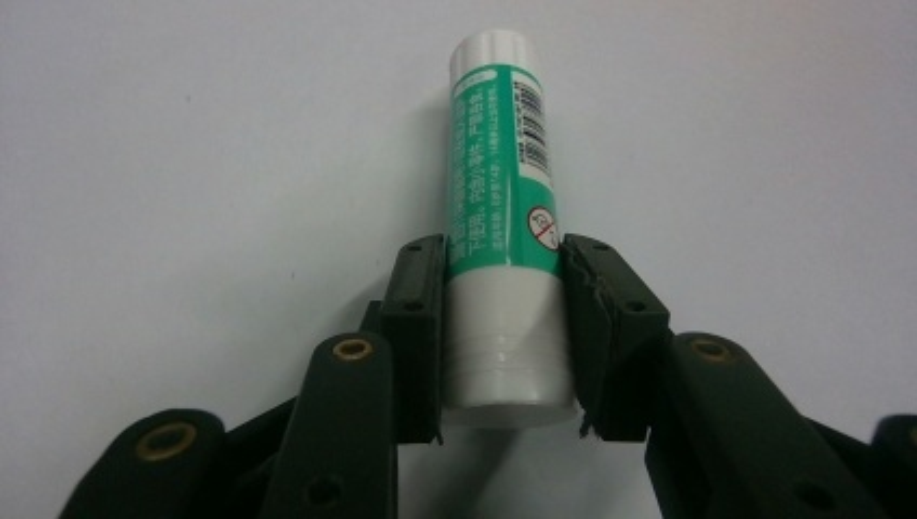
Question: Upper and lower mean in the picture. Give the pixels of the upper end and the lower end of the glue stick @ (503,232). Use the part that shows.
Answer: (496,30) and (509,427)

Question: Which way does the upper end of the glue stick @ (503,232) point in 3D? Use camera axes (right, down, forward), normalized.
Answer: x=0.01, y=-0.90, z=0.44

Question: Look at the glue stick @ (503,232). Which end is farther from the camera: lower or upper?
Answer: Upper.

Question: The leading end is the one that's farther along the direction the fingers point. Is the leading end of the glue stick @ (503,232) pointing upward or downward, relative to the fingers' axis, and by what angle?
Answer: 46° up.

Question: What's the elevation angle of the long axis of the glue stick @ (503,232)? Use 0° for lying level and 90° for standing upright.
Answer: 1°.

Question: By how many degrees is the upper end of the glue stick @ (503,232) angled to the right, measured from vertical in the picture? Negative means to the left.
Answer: -2

